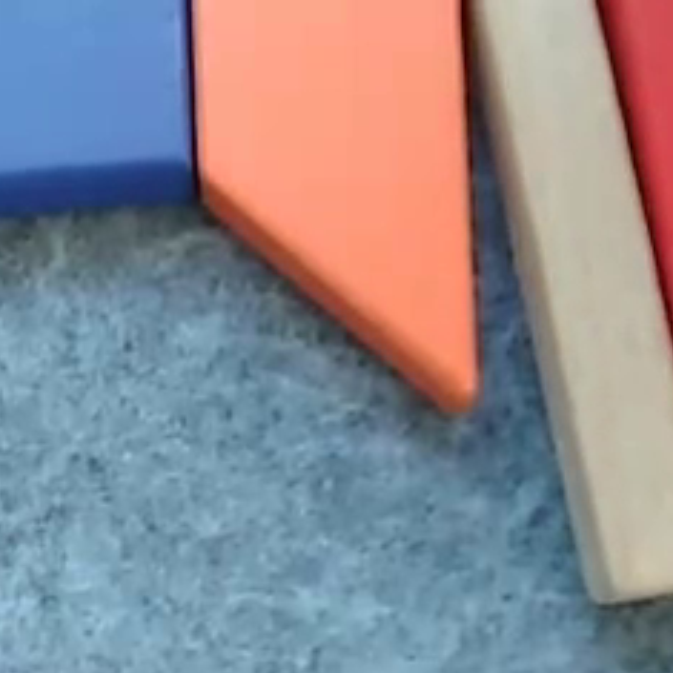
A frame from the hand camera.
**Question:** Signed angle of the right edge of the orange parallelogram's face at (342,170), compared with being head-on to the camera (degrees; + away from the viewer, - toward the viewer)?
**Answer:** 3

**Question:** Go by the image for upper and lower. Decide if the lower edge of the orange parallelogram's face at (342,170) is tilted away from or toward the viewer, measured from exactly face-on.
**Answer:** Toward

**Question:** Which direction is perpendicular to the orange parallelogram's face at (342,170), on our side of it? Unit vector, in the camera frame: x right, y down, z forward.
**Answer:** (0.05, -0.30, -0.95)

